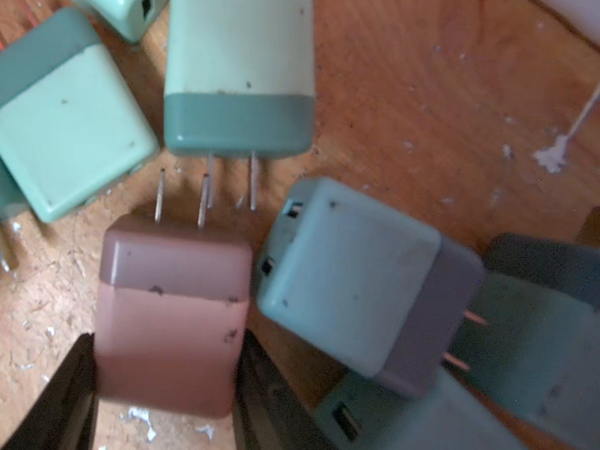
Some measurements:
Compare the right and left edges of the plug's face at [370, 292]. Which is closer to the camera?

The left edge

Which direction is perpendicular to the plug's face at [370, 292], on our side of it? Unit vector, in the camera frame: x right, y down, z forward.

(0.35, 0.12, -0.93)

